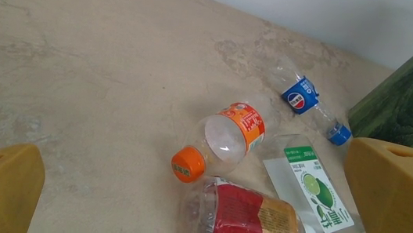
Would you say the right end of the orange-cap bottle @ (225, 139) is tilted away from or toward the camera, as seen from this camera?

away

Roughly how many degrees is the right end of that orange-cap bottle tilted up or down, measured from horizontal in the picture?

38° up

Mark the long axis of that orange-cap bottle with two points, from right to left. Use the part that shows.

(272, 101) and (177, 177)

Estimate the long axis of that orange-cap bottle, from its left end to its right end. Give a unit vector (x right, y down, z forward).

x=0.69, y=-0.46, z=0.56

